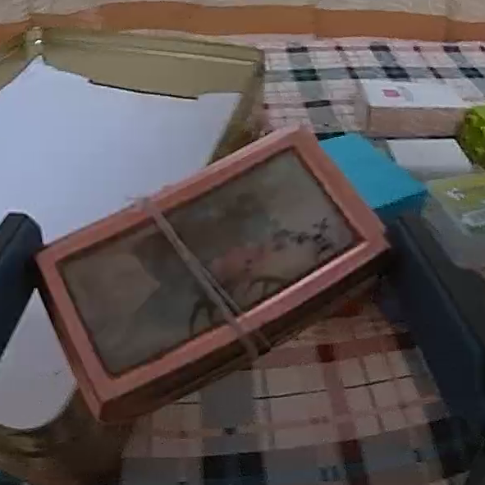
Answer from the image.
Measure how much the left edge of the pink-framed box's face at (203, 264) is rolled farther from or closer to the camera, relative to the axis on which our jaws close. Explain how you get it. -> Normal (right, down, forward): x=0.04, y=-0.36, z=-0.93
Line between the fingertips: x=1.00, y=-0.01, z=0.07
Result: Farther by 2 degrees
